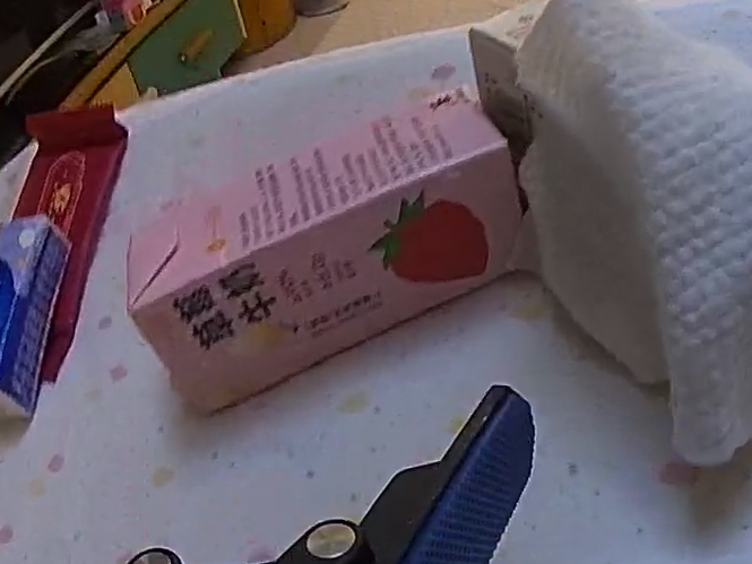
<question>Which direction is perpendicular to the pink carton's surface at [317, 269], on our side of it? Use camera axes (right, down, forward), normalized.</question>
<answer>[0.22, 0.58, -0.78]</answer>
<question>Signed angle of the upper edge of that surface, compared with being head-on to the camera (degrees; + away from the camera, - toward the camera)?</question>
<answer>-35</answer>
